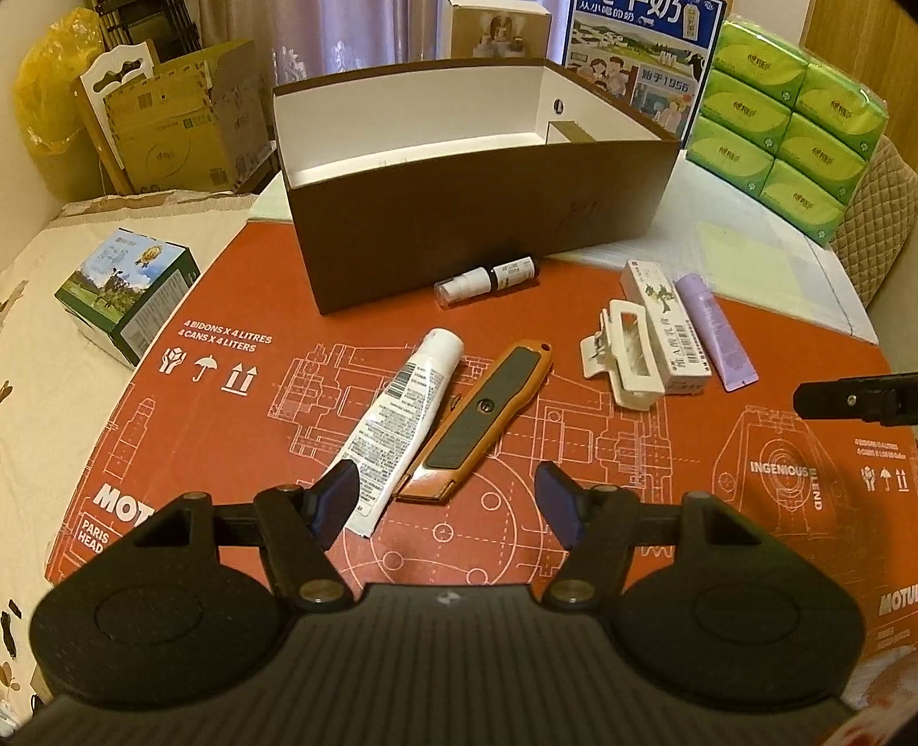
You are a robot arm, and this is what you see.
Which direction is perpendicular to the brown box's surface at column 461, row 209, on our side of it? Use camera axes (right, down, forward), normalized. (0.38, 0.78, -0.49)
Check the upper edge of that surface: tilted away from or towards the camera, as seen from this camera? towards the camera
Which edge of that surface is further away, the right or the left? the right edge
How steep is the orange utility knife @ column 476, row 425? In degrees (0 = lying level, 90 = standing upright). 1°
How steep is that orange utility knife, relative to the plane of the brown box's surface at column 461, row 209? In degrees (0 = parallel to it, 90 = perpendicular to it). 31°
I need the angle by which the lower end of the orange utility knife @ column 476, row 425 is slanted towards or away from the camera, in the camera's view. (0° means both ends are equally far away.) towards the camera by 25°
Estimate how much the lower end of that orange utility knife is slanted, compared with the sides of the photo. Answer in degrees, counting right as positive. -39
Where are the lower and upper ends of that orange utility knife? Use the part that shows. column 407, row 508 and column 542, row 340
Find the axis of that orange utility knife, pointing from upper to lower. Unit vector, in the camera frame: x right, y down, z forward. (-0.59, 0.66, -0.46)
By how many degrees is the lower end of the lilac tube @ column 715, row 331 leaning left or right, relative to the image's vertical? right by 28°
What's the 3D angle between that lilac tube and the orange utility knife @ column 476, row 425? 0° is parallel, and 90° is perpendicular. 55°
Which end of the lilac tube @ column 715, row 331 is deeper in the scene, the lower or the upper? the upper end
